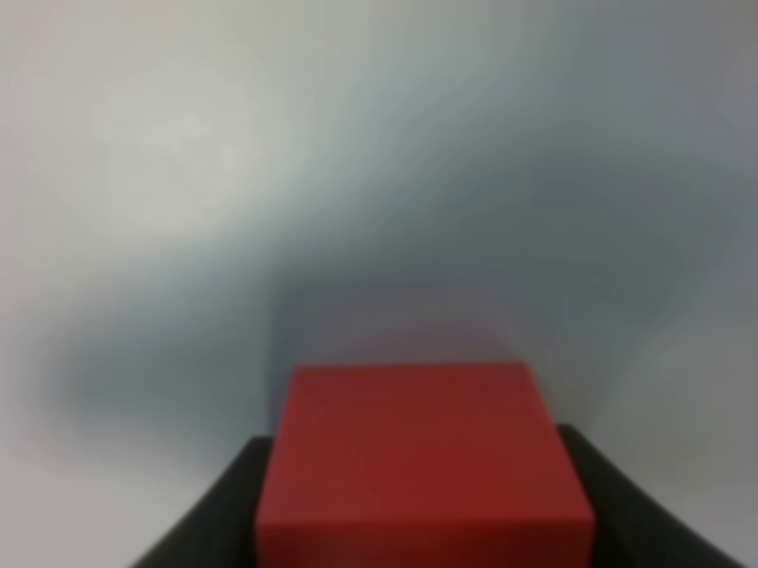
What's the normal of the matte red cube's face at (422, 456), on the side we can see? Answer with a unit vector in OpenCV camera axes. [0.00, -0.92, -0.39]
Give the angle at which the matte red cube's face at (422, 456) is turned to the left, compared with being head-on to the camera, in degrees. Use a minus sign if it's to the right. -3
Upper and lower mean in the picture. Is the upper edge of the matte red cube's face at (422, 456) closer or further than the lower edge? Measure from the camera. further
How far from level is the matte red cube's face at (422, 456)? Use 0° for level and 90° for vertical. 87 degrees
